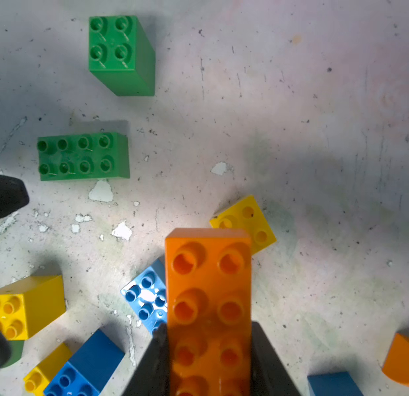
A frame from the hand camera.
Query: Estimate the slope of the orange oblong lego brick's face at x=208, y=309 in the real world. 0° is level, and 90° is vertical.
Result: 4 degrees
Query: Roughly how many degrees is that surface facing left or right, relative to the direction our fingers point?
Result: 1 degree left
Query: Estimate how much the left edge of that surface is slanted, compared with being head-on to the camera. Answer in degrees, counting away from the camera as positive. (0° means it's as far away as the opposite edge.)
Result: 0
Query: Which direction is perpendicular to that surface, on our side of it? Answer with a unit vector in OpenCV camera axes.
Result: [-0.02, 0.01, -1.00]
